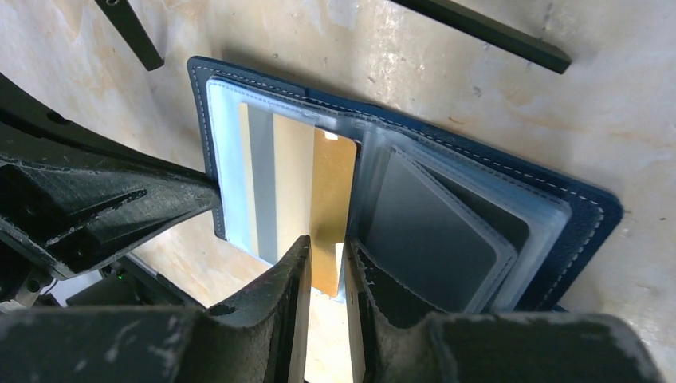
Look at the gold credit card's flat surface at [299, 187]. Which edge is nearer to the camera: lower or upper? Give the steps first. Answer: Normal (right, down, forward): [-0.54, 0.44, -0.72]
Result: upper
